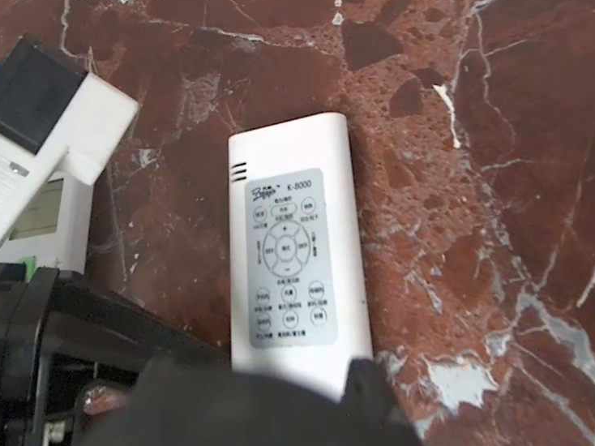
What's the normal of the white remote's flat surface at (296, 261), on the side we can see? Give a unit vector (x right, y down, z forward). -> (-0.38, -0.18, -0.91)
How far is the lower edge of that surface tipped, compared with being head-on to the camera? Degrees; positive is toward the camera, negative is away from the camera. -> 8
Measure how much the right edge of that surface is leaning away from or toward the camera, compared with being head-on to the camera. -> Toward by 23 degrees
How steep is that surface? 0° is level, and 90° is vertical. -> 1 degree
